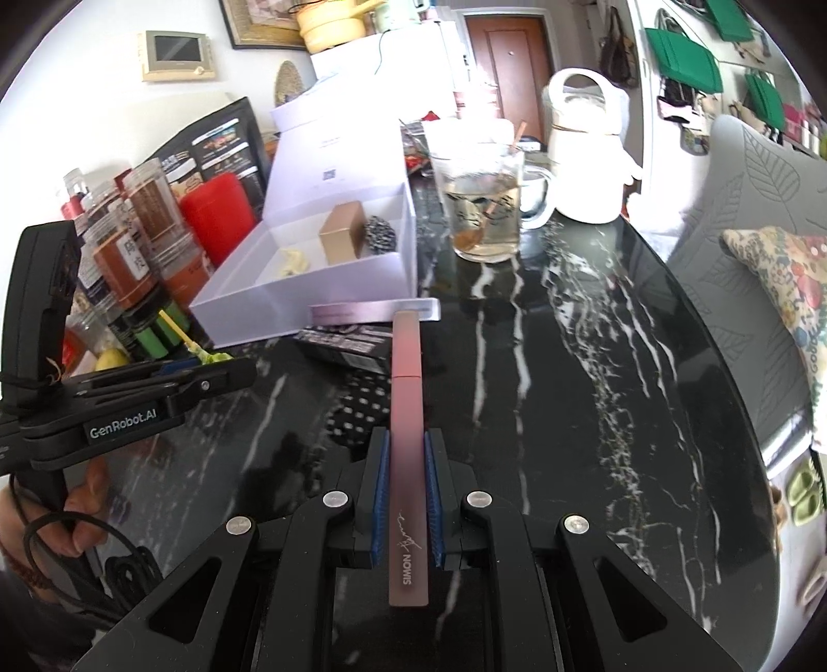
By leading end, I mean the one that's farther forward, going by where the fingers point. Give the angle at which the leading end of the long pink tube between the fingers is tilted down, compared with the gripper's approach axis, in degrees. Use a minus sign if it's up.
-37
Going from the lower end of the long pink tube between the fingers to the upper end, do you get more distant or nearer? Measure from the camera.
More distant
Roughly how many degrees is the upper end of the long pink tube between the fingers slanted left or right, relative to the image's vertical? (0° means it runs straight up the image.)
Left by 1 deg
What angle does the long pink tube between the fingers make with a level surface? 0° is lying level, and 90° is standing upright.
7 deg
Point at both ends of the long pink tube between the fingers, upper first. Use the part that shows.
(404, 310) and (408, 607)
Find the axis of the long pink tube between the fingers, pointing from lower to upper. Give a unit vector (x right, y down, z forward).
x=-0.03, y=-0.76, z=0.65
